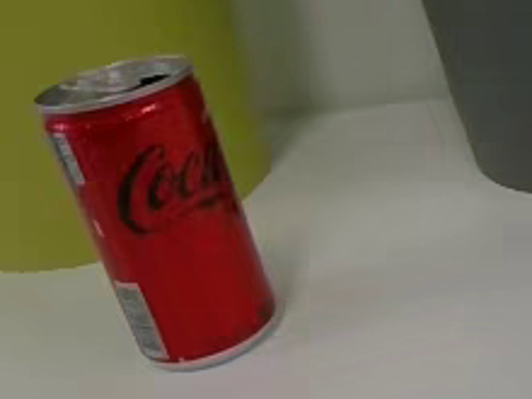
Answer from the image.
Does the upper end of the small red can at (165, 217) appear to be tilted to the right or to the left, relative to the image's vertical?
Left.

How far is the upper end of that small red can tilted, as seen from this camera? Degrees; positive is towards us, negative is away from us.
20

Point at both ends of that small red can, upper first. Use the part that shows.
(110, 65) and (218, 361)

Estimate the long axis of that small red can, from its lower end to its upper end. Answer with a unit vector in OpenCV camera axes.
(-0.26, -0.90, -0.34)

